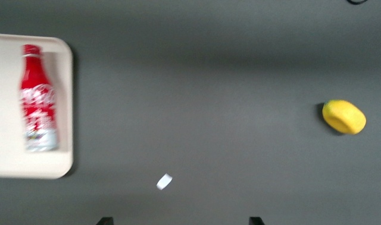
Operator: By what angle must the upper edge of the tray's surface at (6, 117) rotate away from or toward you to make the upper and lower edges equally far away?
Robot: turn it 1° toward me
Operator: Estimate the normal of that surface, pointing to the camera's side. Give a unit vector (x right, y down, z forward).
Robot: [0.03, -0.05, -1.00]
